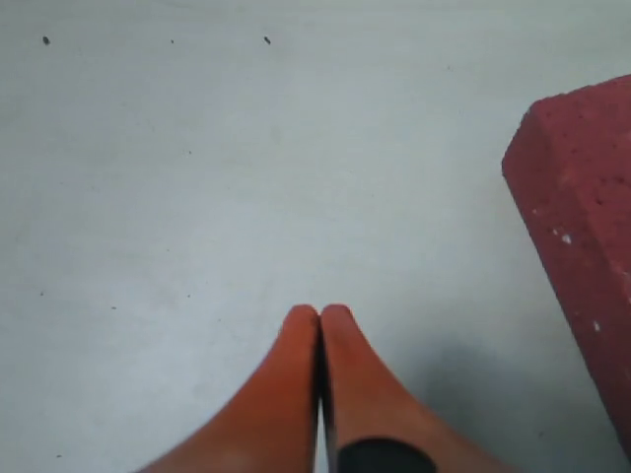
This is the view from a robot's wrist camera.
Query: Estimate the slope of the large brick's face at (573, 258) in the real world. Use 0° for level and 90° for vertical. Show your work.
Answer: Normal (right, down, forward): (-0.96, 0.28, 0.10)
Up: (-0.10, -0.31, -0.95)
Result: 85°
